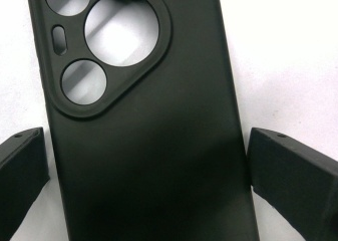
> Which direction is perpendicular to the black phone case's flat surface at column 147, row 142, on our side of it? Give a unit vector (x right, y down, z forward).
[0.19, 0.00, -0.98]
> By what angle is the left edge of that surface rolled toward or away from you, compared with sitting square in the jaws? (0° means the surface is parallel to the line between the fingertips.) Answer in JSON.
{"direction": "none", "degrees": 0}
